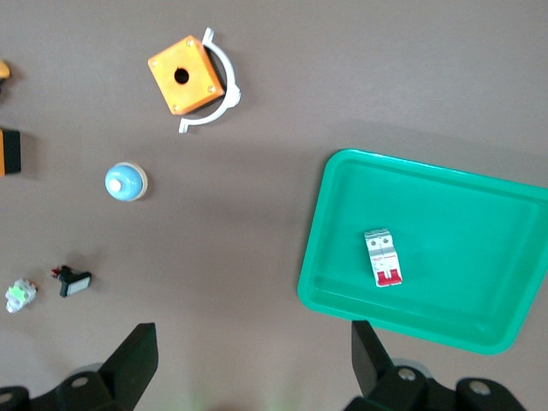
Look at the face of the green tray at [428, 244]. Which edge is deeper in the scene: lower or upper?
lower
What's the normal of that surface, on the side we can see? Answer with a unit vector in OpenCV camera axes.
(-0.18, 0.25, -0.95)
